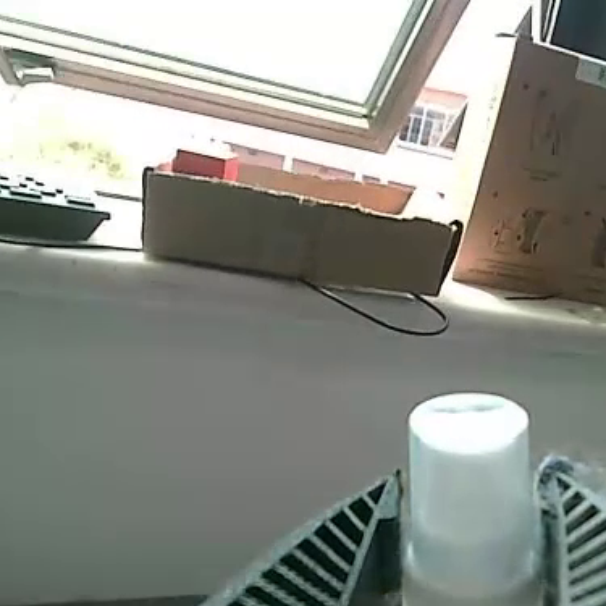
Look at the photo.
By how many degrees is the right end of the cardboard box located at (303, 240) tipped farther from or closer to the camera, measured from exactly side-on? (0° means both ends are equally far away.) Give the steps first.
Ends: right (452, 264); left (141, 213)
Axis, left to right (right, down, forward): (0.98, 0.12, 0.14)
Result: 8 degrees farther

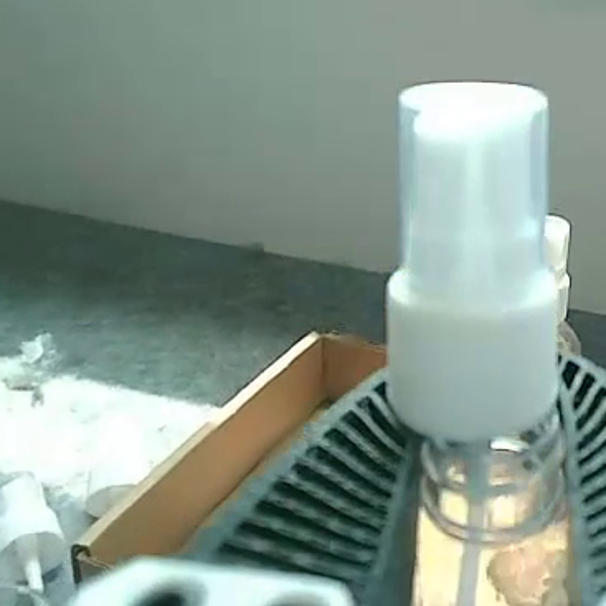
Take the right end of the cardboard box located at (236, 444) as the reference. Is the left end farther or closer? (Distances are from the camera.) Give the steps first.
Ends: left (78, 582); right (368, 330)
Axis, right to left (right, down, forward): (-0.54, 0.38, -0.75)
Result: closer

